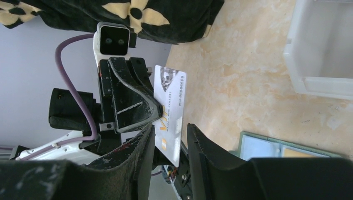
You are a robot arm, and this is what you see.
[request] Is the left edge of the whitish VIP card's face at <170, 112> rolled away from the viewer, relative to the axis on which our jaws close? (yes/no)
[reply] Yes.
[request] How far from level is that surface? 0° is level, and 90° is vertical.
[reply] 11 degrees.
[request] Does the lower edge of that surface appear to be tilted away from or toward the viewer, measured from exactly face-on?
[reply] Away.
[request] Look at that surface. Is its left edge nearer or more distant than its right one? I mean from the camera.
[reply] More distant.
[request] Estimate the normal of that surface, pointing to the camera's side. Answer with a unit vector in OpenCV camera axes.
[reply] [-0.84, 0.07, -0.54]
